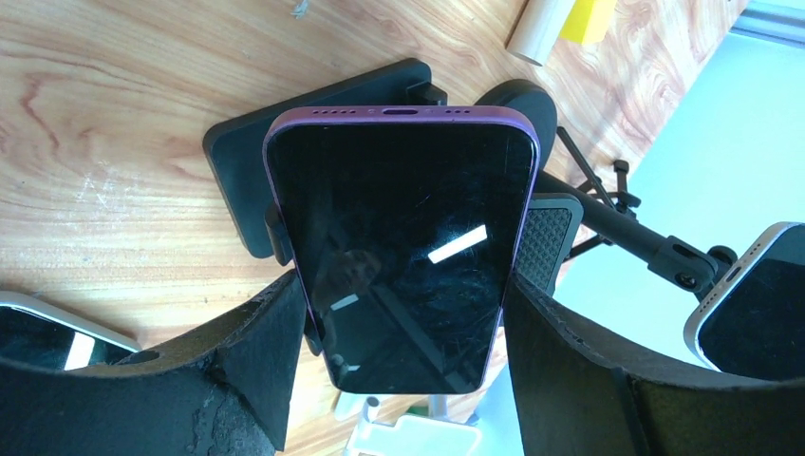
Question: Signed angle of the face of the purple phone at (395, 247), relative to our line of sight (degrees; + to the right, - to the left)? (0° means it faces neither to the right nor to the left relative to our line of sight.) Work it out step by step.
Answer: Normal (right, down, forward): x=-0.03, y=0.63, z=-0.78
Result: -4

